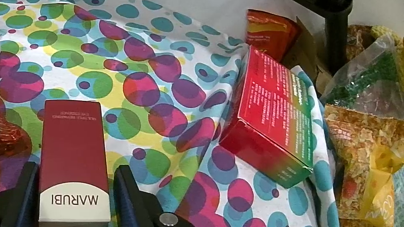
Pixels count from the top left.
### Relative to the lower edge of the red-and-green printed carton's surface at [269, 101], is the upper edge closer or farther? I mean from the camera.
farther

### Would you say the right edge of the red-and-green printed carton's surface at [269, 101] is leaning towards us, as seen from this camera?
no

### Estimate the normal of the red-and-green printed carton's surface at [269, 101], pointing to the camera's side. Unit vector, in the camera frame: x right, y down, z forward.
x=0.40, y=-0.61, z=-0.68

